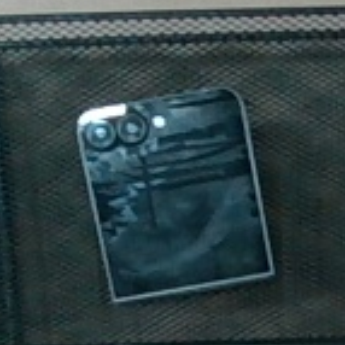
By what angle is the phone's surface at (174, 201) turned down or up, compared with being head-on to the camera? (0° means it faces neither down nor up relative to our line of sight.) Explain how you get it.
Normal (right, down, forward): [-0.15, -0.02, -0.99]
Result: 0 degrees
